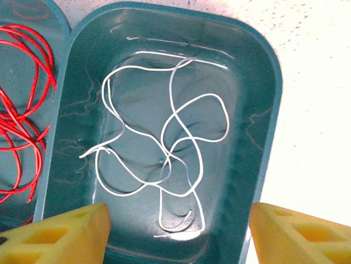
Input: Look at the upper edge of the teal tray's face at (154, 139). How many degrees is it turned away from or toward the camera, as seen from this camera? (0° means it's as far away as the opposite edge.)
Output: 5° toward the camera.
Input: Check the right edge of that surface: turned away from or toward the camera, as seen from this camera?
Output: Toward the camera.
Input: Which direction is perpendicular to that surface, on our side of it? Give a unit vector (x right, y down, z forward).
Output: (-0.08, 0.05, -1.00)
